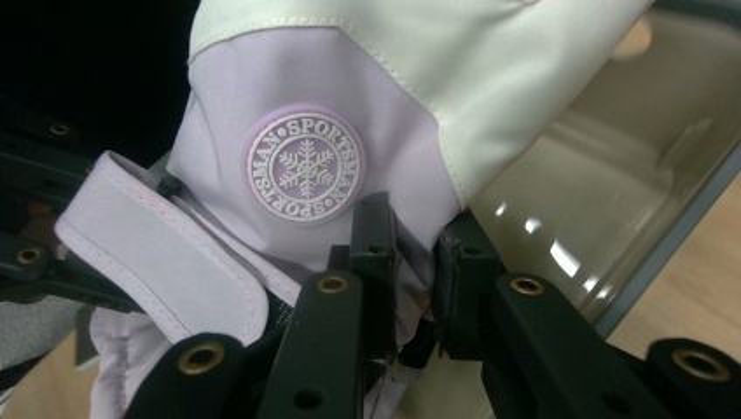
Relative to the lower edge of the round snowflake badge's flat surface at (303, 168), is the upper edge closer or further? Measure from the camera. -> Closer
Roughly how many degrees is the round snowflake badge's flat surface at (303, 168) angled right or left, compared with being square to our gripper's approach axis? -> 3° right
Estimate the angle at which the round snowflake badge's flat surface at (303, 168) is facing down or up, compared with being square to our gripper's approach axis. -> 1° down
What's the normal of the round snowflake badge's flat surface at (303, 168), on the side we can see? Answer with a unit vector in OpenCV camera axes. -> x=0.06, y=0.33, z=-0.94
